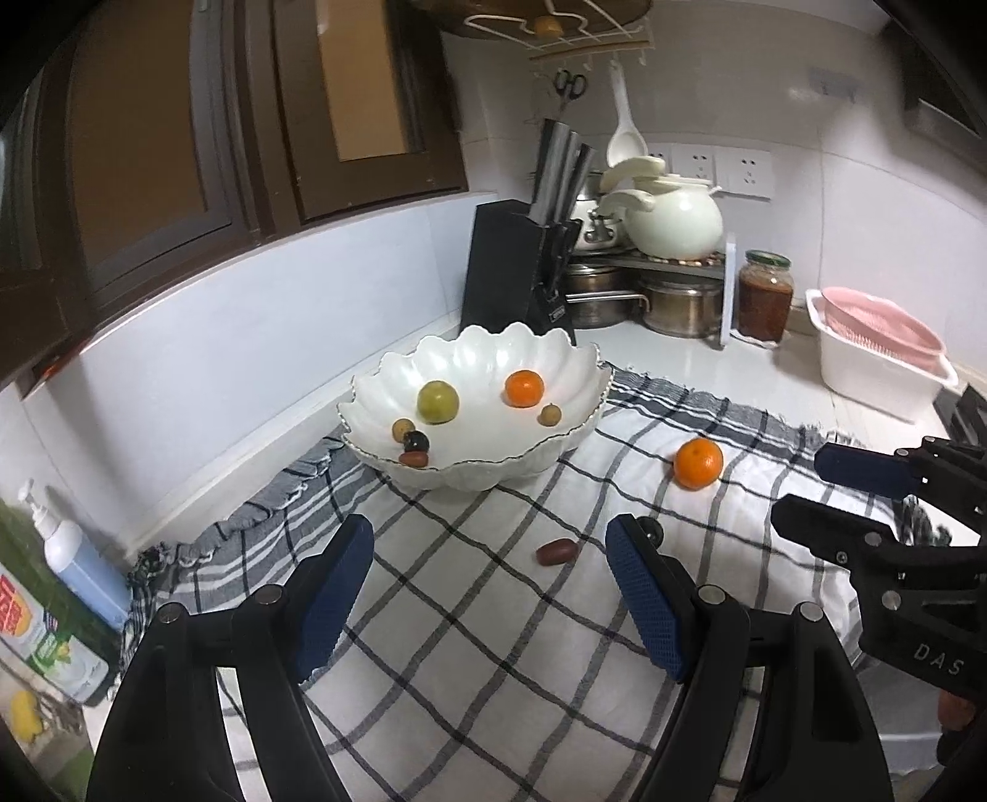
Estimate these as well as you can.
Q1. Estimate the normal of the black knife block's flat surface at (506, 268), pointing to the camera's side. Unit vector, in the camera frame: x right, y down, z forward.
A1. (-0.59, 0.46, -0.66)

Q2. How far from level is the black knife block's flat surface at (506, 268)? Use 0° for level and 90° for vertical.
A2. 88 degrees

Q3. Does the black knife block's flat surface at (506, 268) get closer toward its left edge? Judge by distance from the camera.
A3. no

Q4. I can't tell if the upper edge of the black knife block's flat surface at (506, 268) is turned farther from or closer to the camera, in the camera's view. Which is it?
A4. closer

